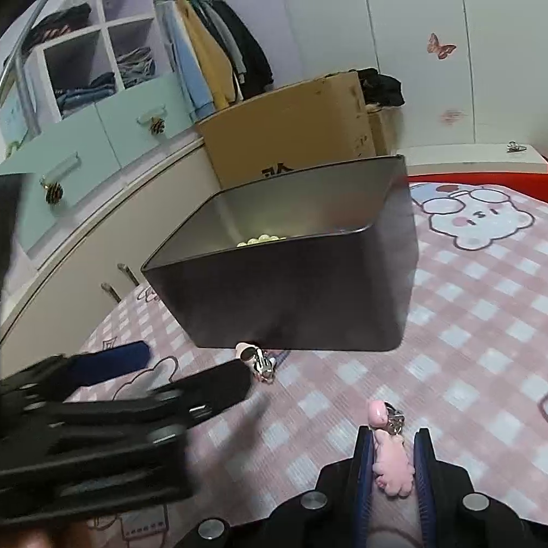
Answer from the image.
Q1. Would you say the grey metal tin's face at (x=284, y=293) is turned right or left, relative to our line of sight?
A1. left

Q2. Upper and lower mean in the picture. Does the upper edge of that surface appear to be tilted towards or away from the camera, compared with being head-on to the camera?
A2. towards

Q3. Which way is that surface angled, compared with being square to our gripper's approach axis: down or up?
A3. down

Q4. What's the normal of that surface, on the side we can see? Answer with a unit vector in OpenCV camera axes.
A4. [-0.39, 0.62, -0.68]

